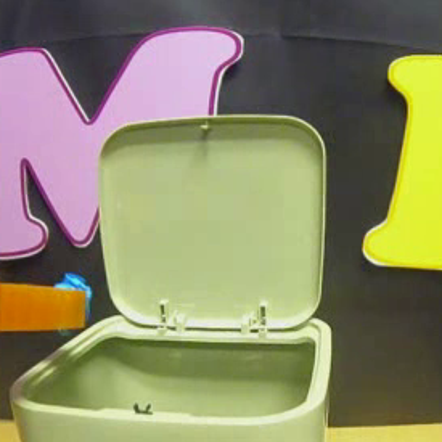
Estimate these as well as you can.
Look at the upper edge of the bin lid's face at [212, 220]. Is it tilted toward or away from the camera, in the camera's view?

Toward the camera

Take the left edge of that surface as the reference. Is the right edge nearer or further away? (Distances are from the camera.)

Nearer

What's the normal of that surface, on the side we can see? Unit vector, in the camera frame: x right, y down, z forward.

(-0.25, 0.16, -0.95)

